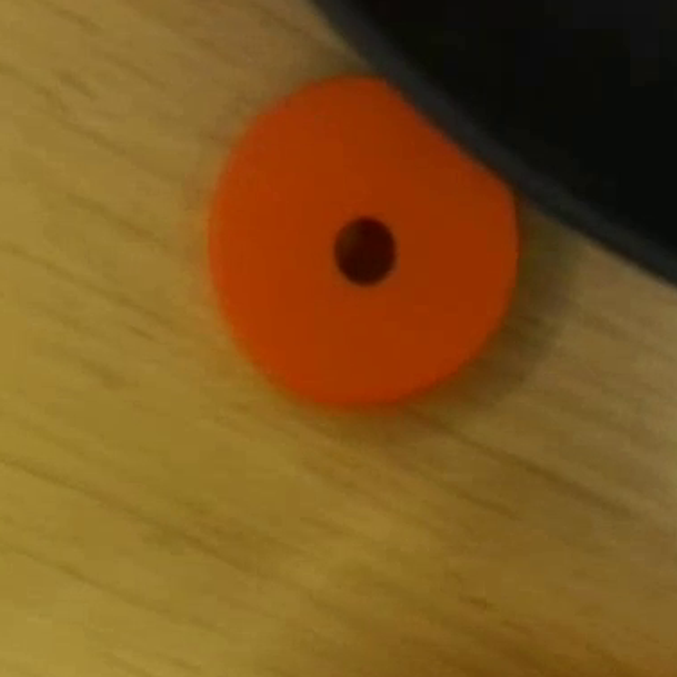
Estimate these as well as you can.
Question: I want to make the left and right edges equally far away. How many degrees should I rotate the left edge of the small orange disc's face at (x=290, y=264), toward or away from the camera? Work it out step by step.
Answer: Normal (right, down, forward): (-0.06, 0.09, -0.99)
Result: turn it toward the camera by 6°

